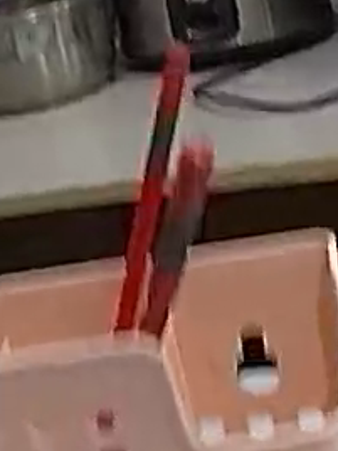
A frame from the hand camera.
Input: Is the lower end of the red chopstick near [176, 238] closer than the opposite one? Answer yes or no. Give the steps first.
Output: Ends: lower [150, 336]; upper [202, 141]
Axis, upper to lower (right, down, forward): (-0.19, 0.75, 0.64)
Result: No
